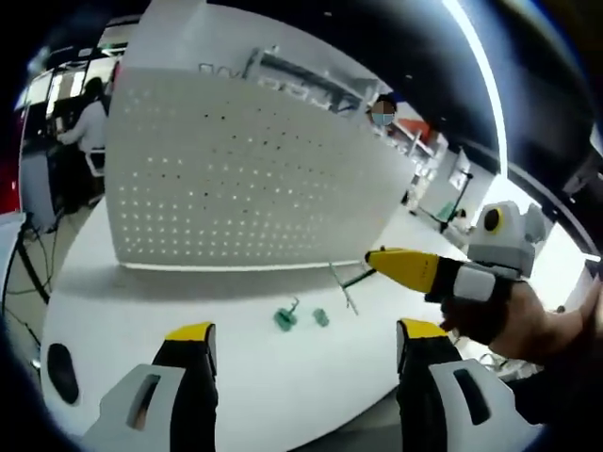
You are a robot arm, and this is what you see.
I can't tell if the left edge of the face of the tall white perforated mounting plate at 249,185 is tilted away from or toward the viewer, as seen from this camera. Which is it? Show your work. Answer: Normal (right, down, forward): x=0.42, y=0.56, z=-0.71
Result: Toward.
